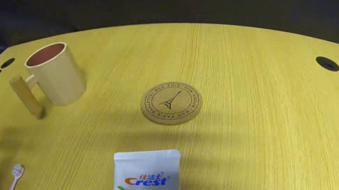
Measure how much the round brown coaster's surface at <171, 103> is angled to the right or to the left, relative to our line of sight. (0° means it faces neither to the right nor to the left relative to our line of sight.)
9 deg left
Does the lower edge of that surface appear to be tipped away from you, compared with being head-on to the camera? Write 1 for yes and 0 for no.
0
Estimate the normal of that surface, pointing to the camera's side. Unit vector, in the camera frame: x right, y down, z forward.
x=-0.12, y=-0.73, z=-0.67
